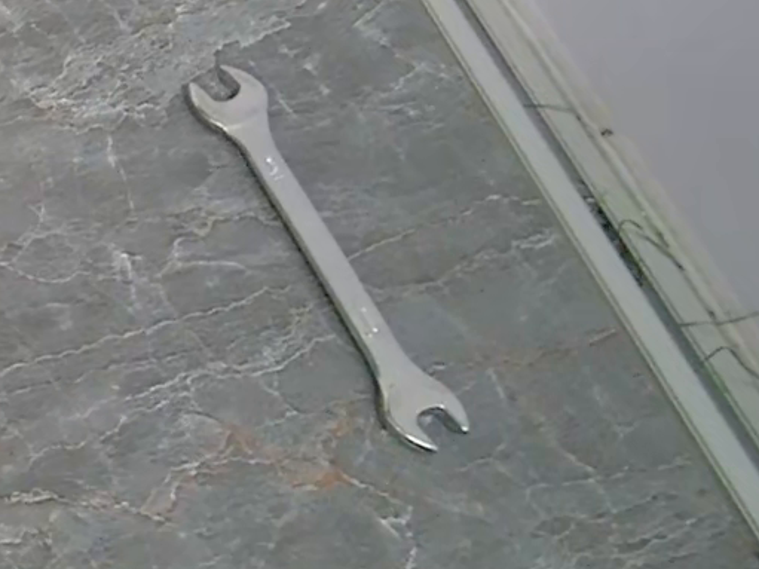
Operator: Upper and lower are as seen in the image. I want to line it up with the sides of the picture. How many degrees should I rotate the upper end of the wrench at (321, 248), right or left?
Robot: turn it right by 31°
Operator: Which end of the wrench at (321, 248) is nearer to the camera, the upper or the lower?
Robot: lower
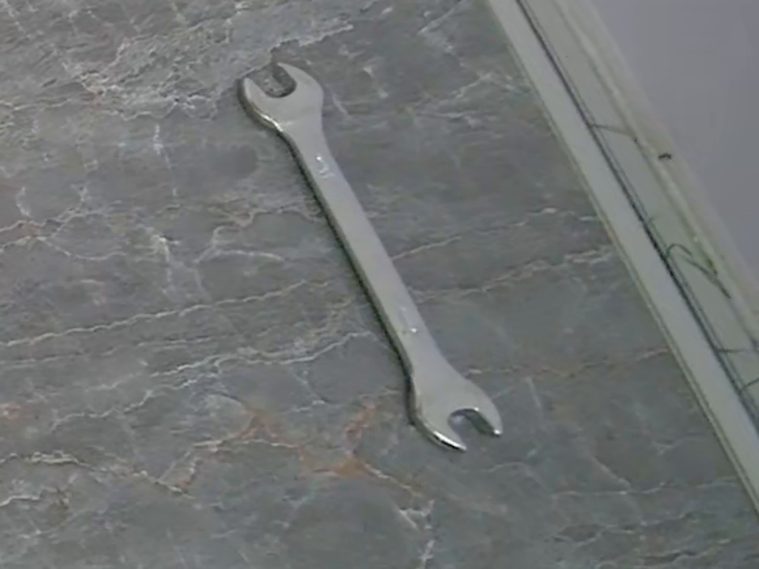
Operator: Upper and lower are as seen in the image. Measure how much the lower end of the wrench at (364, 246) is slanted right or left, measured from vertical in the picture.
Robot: right by 28°
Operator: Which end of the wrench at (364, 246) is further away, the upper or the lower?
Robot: upper
